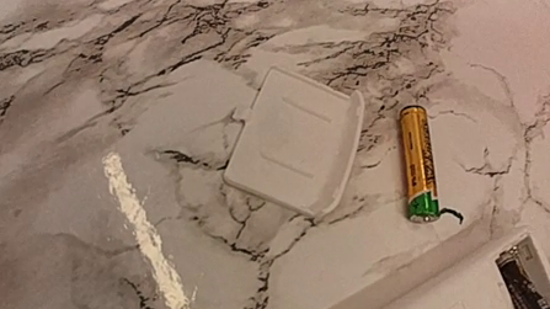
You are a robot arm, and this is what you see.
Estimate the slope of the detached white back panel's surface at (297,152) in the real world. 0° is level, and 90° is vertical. 1°
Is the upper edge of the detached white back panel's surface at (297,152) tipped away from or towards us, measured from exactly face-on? away from us
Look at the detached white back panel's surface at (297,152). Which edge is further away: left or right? the right edge
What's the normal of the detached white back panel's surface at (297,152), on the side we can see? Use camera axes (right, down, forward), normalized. [0.22, -0.44, -0.87]
